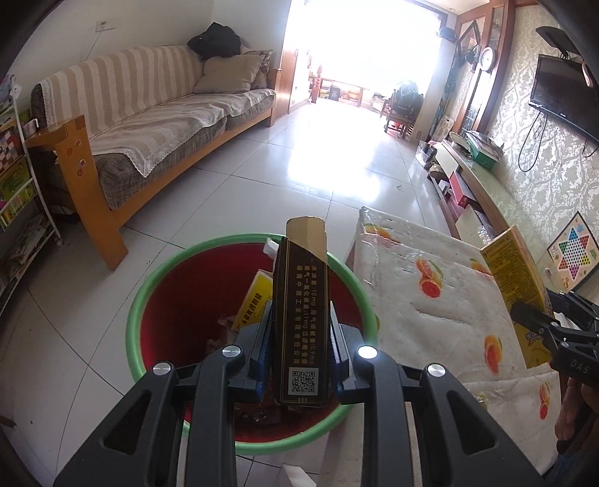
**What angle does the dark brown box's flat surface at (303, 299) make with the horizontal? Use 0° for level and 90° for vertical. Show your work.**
Normal (right, down, forward): [-0.05, -0.47, -0.88]
Up: [0.16, -0.69, -0.70]
Result: 20 degrees

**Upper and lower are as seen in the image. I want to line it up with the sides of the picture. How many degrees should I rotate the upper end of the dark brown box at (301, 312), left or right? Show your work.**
Ends: upper (302, 217); lower (299, 406)
Result: Turn it 1 degree left

